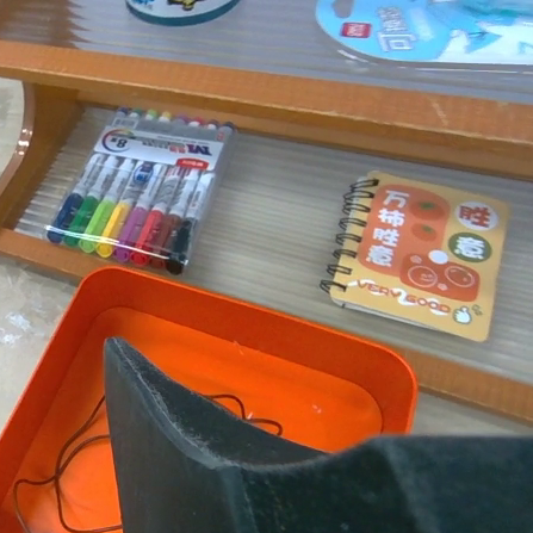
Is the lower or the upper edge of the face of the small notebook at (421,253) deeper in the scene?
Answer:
The upper edge
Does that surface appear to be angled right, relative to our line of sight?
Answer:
Yes
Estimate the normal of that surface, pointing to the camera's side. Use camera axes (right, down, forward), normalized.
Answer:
[0.16, -0.54, -0.82]
